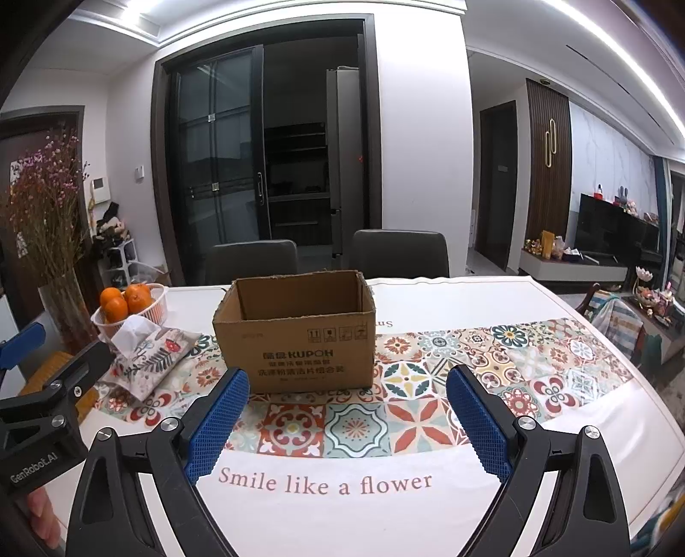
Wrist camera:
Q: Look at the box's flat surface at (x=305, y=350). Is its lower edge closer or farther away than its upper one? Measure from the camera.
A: Farther away
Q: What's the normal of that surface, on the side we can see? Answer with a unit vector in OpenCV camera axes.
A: (0.09, 0.42, -0.90)
